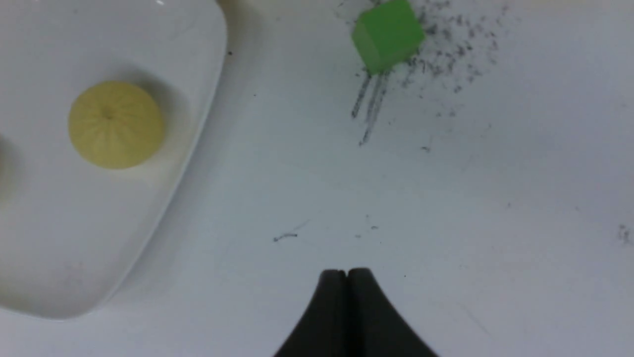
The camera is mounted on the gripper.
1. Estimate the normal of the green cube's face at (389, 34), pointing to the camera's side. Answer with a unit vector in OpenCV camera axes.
x=0.03, y=-0.09, z=-1.00
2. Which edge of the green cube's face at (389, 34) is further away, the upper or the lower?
the upper edge
